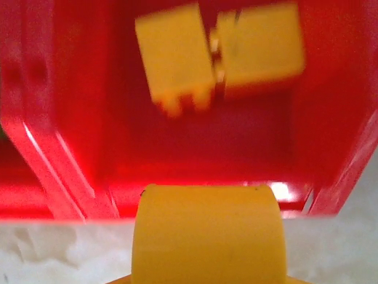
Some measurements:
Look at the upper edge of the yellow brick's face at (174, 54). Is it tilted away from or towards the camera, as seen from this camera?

Away from the camera.

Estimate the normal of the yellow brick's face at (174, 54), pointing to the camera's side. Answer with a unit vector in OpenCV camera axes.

[-0.06, -0.11, -0.99]

